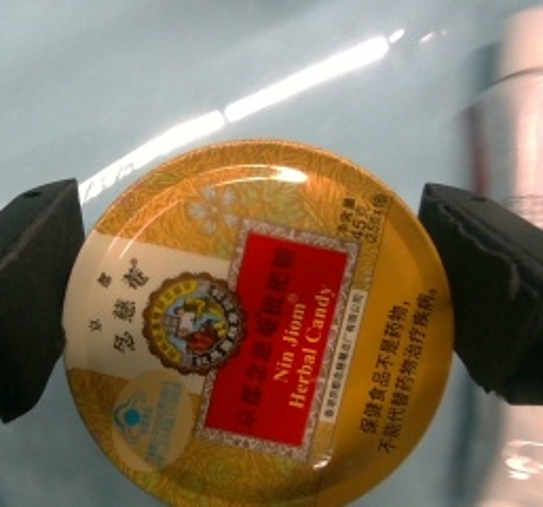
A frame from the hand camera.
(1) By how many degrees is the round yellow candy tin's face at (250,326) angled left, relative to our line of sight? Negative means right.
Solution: -3
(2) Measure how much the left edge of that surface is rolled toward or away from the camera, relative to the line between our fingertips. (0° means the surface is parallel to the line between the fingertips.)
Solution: 1 degree away.
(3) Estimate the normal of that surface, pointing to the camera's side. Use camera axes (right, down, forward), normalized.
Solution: (0.10, 0.07, -0.99)
